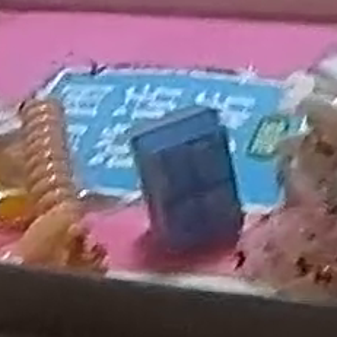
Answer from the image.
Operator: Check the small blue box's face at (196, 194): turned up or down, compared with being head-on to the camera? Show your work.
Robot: Normal (right, down, forward): [0.22, 0.38, -0.90]
Result: down
